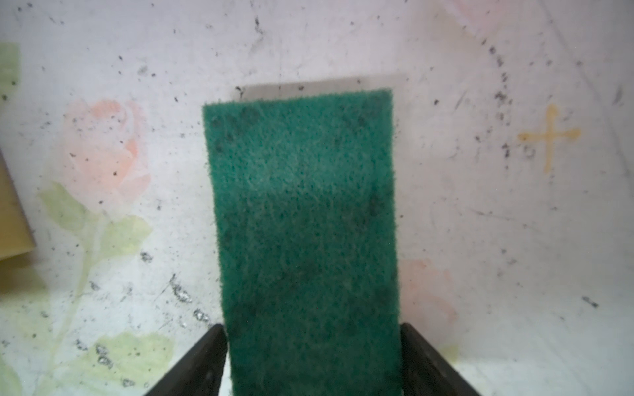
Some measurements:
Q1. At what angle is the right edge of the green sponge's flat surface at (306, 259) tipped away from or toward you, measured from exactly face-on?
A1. 2 degrees toward

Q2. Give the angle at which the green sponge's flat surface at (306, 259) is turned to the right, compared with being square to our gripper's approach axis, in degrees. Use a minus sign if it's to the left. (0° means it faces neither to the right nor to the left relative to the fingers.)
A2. -2

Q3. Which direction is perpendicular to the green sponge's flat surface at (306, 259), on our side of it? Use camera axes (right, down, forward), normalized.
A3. (0.00, 0.05, -1.00)

